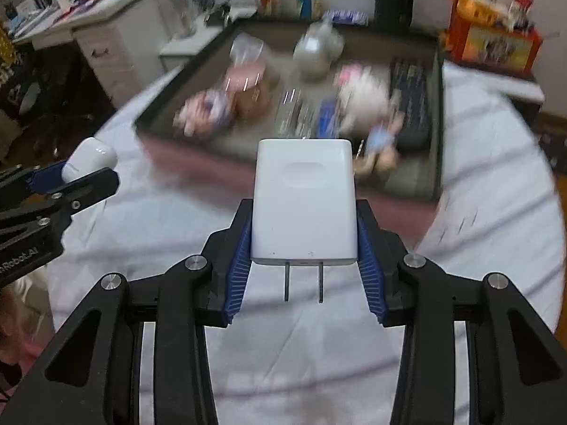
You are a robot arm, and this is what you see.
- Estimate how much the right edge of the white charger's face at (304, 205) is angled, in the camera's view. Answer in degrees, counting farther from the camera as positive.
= -3
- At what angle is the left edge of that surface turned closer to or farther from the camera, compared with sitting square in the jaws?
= 4 degrees farther from the camera
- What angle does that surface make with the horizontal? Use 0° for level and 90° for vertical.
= 12 degrees
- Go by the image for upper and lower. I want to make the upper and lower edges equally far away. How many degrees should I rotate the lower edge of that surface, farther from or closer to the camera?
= turn it 17 degrees farther from the camera
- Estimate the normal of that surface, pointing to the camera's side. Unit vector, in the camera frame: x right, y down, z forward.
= (-0.12, -0.27, -0.95)
